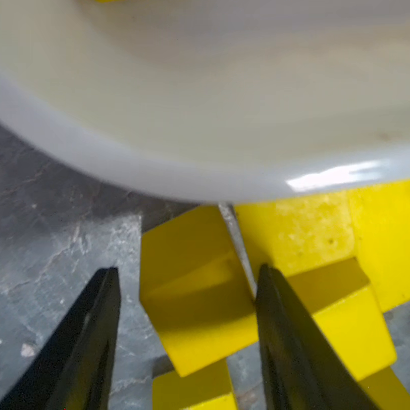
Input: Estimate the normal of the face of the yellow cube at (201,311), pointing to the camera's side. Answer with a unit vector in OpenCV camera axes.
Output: (0.14, 0.42, -0.90)
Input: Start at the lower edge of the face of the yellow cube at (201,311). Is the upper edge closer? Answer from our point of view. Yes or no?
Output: yes
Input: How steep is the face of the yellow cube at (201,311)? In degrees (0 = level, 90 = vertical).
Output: 4°
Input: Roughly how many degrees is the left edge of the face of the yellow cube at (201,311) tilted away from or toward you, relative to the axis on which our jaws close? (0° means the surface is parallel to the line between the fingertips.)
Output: toward me by 5°
